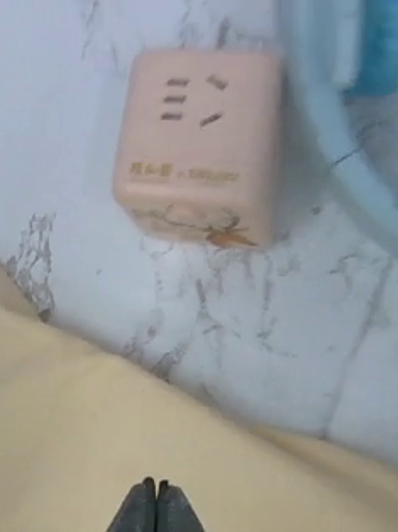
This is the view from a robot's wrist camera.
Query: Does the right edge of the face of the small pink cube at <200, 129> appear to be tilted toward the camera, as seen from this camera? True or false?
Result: true
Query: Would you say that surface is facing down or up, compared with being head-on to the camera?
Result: up
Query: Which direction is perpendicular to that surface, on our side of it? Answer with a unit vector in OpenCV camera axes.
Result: x=-0.22, y=-0.26, z=-0.94
